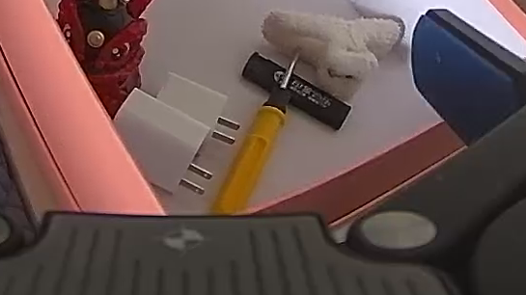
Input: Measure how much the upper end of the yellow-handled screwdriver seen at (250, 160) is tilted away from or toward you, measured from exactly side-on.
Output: away by 35 deg
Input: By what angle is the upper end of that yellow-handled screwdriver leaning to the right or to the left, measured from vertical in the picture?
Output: right by 26 deg
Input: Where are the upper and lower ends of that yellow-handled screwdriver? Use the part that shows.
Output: (277, 103) and (222, 217)
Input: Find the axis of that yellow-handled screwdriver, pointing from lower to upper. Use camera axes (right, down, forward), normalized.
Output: [0.33, -0.74, 0.59]
